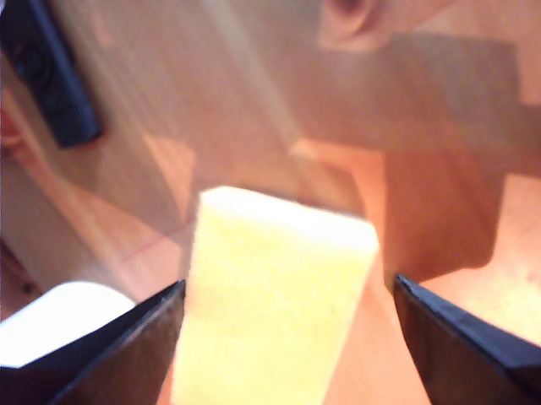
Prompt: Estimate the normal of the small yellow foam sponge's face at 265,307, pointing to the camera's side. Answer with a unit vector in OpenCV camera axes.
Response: (-0.25, 0.29, -0.92)

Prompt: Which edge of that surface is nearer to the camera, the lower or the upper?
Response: the upper edge

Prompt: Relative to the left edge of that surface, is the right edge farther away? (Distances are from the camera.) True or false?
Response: false

